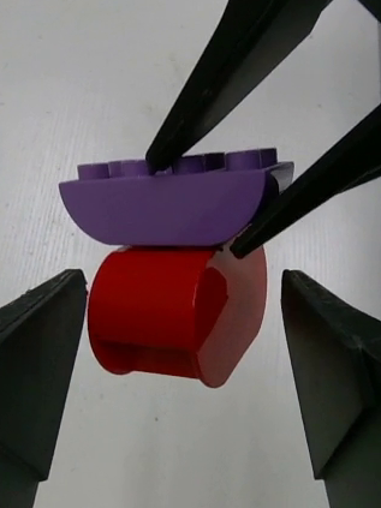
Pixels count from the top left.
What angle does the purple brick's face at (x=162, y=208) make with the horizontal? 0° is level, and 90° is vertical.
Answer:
47 deg.
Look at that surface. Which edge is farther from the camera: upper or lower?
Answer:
The lower edge.
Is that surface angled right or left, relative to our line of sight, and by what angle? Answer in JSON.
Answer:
{"direction": "left", "degrees": 31}
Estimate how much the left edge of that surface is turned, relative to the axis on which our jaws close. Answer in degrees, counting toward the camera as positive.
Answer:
-27
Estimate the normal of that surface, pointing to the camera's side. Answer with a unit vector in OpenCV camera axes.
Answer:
x=-0.46, y=0.25, z=-0.85
